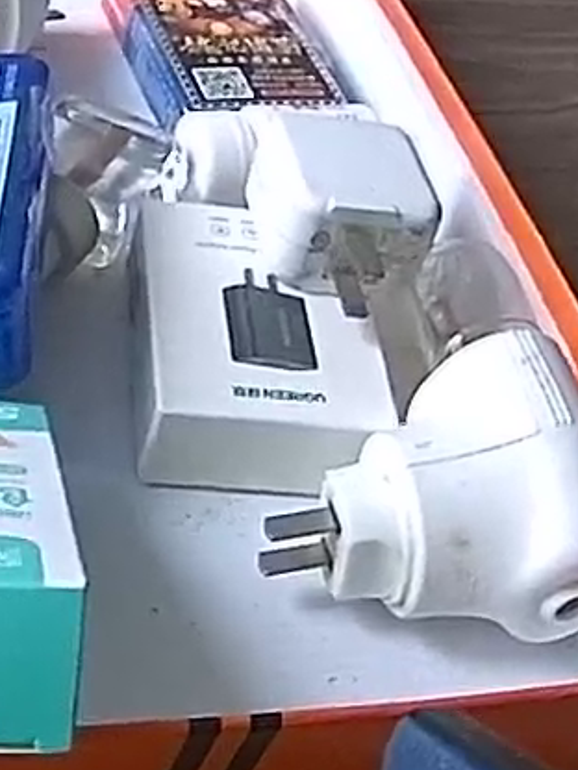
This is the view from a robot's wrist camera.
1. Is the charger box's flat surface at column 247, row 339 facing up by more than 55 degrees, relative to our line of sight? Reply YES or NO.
NO
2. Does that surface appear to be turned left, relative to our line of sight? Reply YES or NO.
NO
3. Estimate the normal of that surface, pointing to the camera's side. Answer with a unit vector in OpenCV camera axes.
[0.22, -0.68, -0.70]
